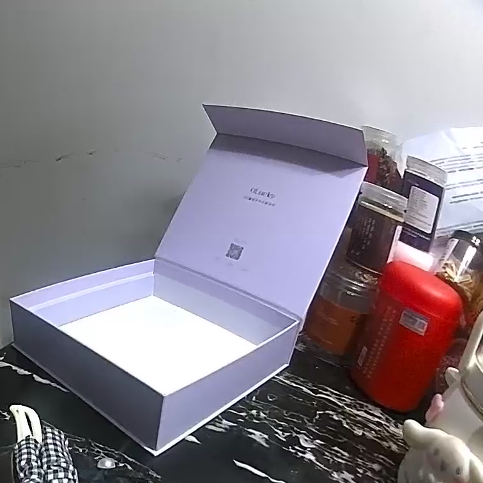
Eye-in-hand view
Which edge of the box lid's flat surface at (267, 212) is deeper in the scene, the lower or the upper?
the upper edge
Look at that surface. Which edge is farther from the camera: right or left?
the left edge
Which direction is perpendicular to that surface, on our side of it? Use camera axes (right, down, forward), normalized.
(-0.36, -0.42, -0.83)
